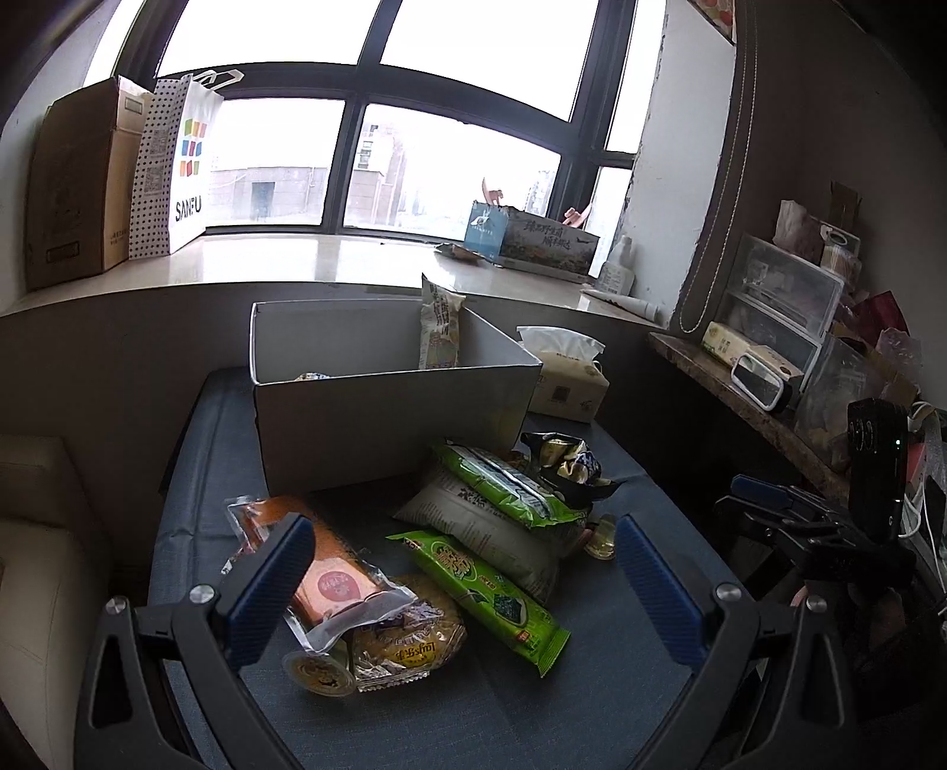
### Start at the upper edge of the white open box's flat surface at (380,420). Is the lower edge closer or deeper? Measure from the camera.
Deeper.

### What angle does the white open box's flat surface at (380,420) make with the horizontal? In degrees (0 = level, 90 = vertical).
90°.

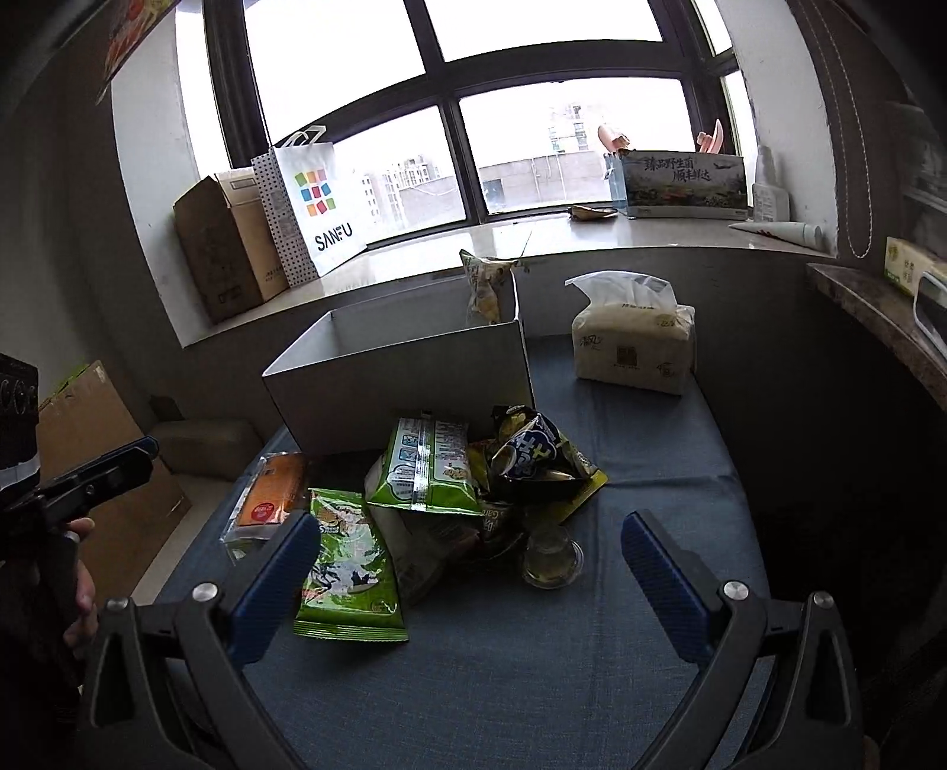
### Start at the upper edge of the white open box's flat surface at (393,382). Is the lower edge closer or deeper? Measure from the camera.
Deeper.

